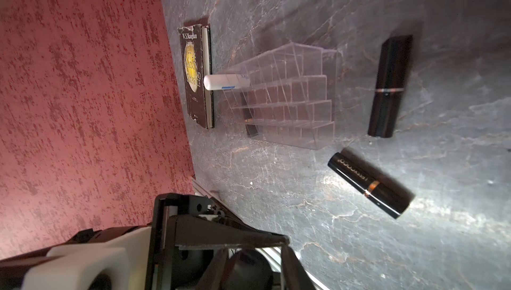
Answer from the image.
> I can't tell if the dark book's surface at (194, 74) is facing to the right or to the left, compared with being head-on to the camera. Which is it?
left
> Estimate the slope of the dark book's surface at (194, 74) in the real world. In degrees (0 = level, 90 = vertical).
2 deg
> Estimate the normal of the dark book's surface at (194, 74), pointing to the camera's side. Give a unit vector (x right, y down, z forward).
x=-0.80, y=0.20, z=-0.56
